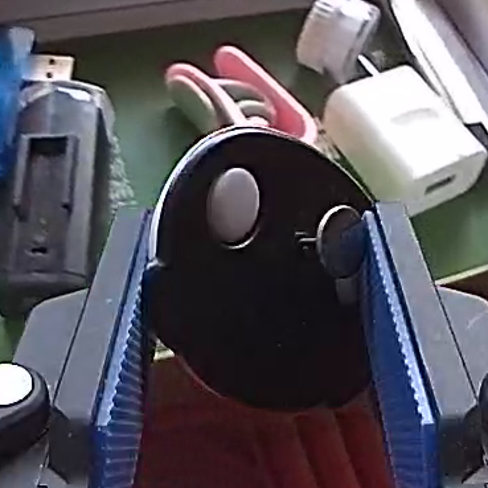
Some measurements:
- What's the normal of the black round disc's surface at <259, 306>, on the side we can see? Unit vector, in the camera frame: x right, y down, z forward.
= [0.15, 0.03, -0.99]
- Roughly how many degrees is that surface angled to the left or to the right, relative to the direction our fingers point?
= right by 9 deg
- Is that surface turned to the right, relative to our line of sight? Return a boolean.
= true
